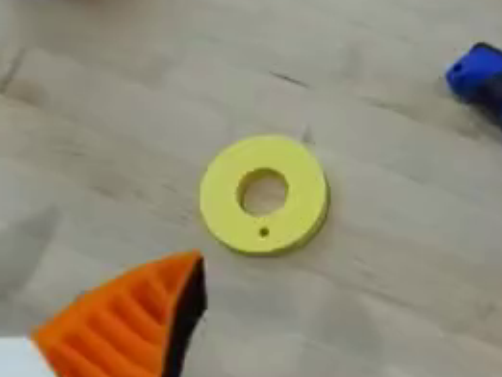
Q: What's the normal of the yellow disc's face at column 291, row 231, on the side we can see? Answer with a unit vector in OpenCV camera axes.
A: x=-0.22, y=-0.40, z=-0.89
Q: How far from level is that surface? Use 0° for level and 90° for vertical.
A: 1°
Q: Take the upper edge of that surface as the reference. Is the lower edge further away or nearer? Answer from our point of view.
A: nearer
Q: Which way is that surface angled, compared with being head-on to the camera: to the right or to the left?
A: left
